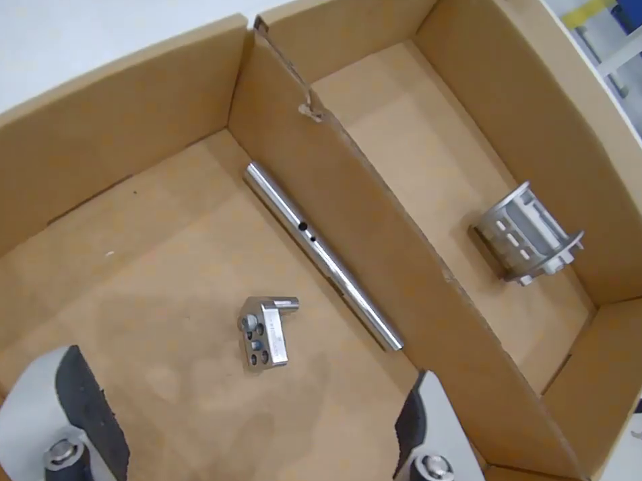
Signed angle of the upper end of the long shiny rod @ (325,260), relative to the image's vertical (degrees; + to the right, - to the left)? -39
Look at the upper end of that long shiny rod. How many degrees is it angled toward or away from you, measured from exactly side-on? 0 deg
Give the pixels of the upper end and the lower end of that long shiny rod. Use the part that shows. (247,165) and (398,351)
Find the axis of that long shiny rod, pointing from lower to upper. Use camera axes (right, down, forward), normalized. x=-0.64, y=-0.76, z=0.05
